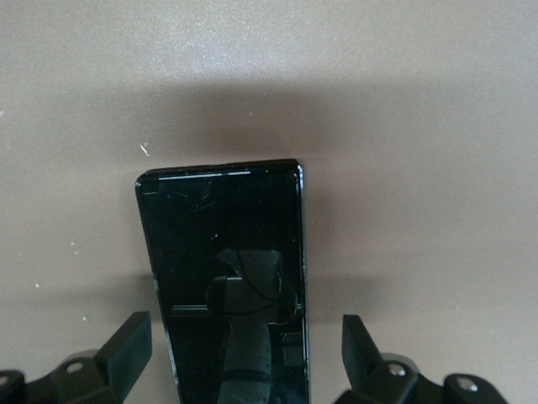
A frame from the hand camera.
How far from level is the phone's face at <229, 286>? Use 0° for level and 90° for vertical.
3°
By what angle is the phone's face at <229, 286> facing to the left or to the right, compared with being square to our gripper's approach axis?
0°
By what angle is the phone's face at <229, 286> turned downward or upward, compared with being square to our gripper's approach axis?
11° down
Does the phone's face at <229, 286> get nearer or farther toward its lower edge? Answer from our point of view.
farther
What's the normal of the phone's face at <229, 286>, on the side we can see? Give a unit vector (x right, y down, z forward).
(0.01, 0.30, -0.95)
